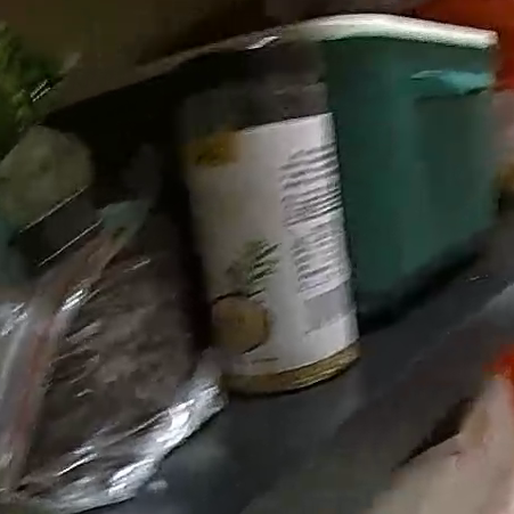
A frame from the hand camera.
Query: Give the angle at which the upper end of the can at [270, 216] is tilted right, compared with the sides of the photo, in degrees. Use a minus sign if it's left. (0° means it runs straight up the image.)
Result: -6
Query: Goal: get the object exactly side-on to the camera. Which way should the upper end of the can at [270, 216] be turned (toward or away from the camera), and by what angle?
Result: turn it away from the camera by 6 deg
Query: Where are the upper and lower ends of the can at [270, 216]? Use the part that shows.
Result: [257, 43] and [293, 390]
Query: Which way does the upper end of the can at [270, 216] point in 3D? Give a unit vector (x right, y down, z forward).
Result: (-0.15, -0.98, -0.15)
